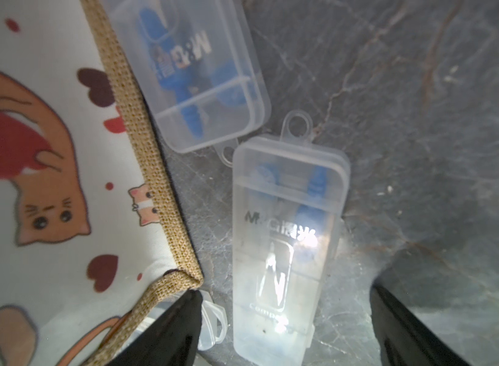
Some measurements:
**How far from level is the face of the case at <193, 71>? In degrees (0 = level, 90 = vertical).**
0°.

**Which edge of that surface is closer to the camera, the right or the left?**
The right edge.

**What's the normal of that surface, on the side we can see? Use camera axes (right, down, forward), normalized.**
x=-0.46, y=0.40, z=-0.79

